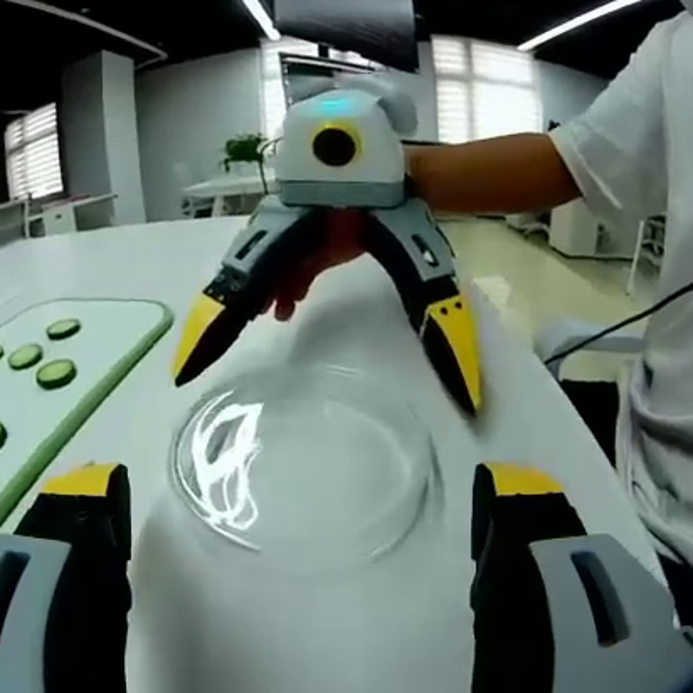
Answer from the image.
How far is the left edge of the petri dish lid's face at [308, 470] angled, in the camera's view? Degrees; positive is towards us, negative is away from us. -3
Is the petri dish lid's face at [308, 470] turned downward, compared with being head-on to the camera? No.
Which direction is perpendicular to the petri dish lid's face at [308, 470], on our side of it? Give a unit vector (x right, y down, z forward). (0.00, -0.86, -0.51)
